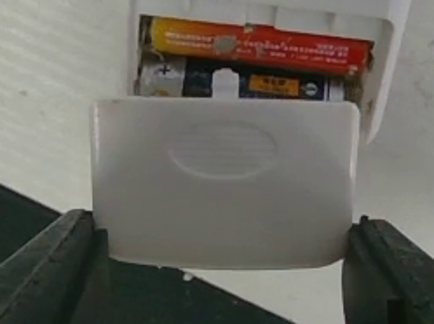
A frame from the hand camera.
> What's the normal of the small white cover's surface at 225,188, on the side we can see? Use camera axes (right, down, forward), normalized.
x=-0.03, y=0.33, z=-0.95
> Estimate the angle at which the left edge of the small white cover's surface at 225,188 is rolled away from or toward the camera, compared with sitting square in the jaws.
0°
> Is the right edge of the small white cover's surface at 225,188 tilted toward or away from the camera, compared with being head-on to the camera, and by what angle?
Toward by 1°
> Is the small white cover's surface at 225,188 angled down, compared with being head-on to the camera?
Yes
